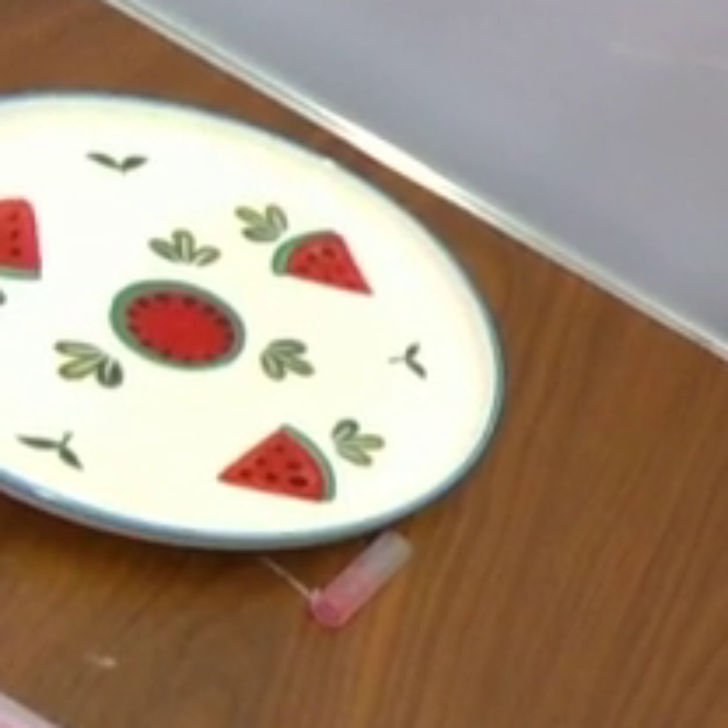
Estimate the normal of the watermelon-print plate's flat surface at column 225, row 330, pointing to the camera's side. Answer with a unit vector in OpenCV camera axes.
x=0.31, y=-0.63, z=-0.71
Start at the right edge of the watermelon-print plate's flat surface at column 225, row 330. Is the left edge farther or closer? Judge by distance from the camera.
Closer
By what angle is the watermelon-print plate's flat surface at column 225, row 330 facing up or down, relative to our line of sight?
Up by 42 degrees
